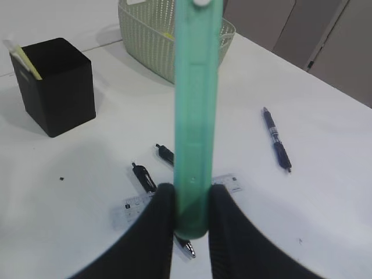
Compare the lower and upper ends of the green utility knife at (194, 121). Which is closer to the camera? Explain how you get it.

Ends: upper (196, 0); lower (193, 238)
Axis, lower to upper (right, down, forward): [0.00, -0.94, -0.34]
Result: upper

